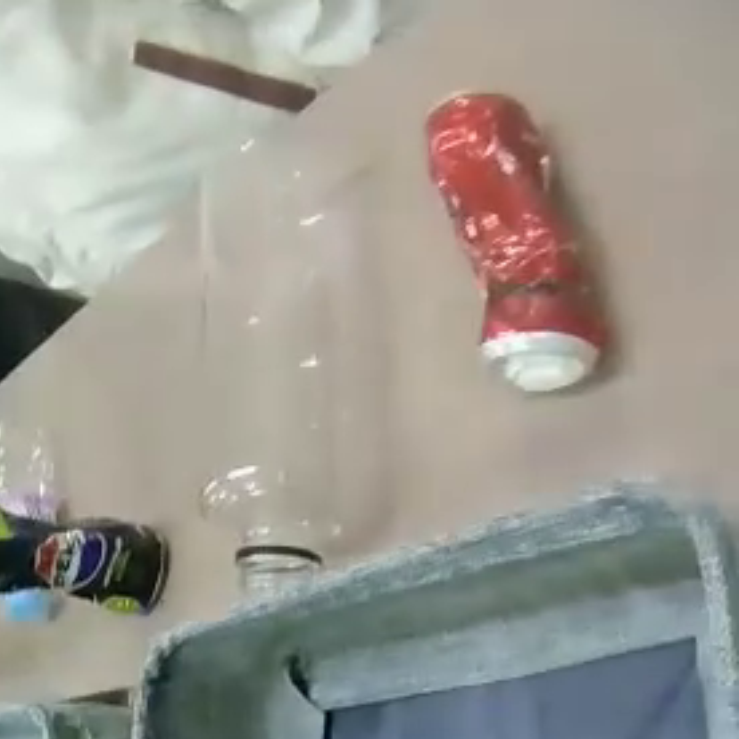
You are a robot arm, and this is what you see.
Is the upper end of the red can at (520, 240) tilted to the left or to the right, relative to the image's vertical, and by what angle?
19 degrees to the left
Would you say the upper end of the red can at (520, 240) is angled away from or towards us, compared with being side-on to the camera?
away from us
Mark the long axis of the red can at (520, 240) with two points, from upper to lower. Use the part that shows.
(464, 93) and (564, 391)
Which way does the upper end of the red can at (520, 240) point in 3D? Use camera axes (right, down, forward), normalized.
[-0.15, -0.87, 0.47]
